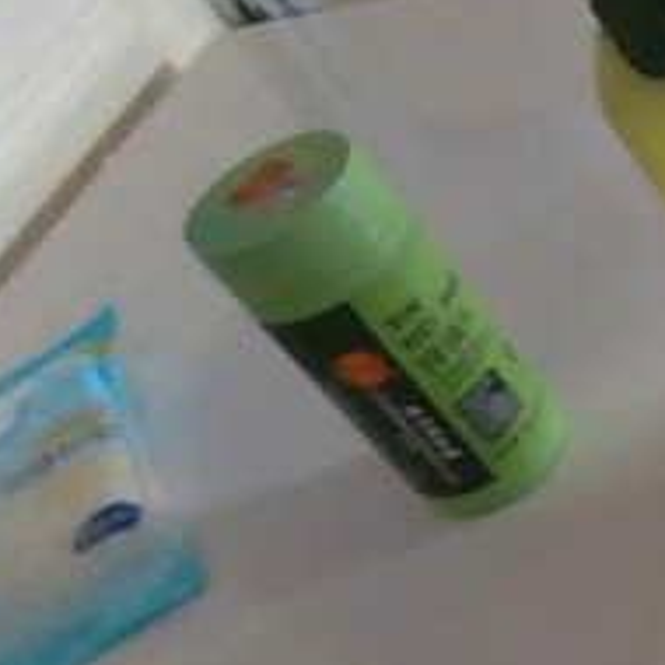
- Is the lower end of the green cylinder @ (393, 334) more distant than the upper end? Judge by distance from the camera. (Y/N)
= Y
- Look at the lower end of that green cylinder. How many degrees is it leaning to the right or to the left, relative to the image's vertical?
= 39 degrees to the right.
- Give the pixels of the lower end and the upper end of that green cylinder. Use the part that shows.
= (523, 493) and (250, 158)
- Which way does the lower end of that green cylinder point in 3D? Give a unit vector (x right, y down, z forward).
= (0.55, 0.71, 0.44)
